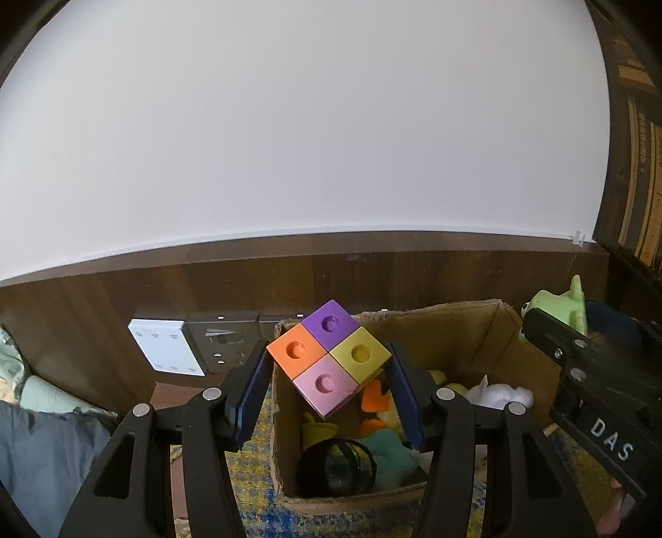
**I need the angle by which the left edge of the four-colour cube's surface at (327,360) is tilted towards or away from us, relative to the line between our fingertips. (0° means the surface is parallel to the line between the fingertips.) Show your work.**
Normal (right, down, forward): x=-0.02, y=-0.61, z=-0.79
Line between the fingertips: x=1.00, y=0.01, z=0.02
Result: 3 deg away

